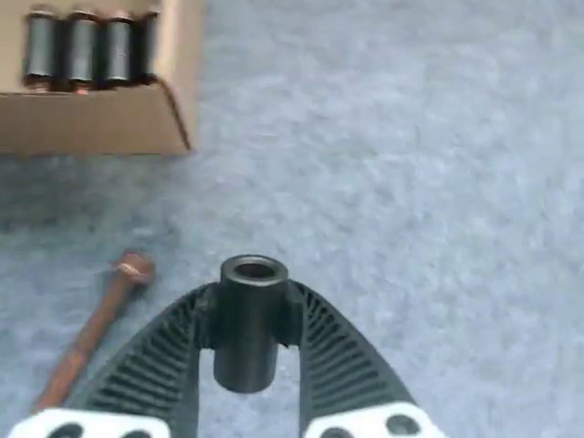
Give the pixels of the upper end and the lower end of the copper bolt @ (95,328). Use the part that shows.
(142,254) and (42,415)
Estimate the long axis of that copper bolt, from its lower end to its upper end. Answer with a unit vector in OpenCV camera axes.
[0.47, -0.86, 0.21]
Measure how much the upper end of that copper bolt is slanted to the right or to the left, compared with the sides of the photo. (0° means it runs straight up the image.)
32 deg right
